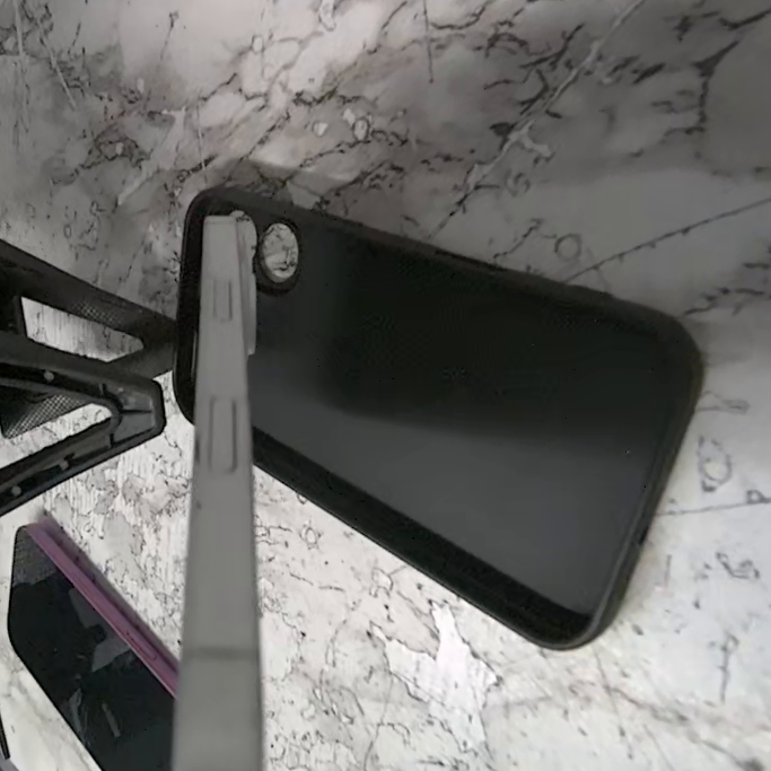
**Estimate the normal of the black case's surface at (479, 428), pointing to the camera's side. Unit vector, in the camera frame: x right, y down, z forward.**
(-0.59, 0.11, -0.80)

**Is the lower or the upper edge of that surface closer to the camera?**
the upper edge

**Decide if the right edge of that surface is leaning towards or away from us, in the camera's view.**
towards us

